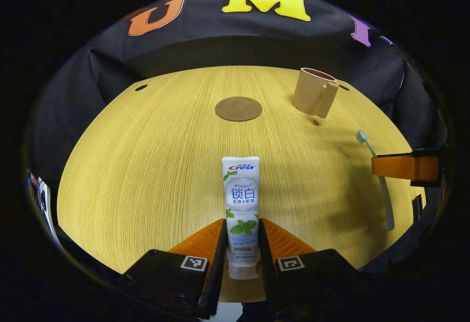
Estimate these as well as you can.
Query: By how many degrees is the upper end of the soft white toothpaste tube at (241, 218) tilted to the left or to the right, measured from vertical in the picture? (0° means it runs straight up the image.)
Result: 1 deg to the left
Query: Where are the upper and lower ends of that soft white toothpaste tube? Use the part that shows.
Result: (240, 156) and (243, 279)
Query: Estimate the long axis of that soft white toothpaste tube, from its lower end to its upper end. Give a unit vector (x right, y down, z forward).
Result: [0.00, -0.98, 0.19]
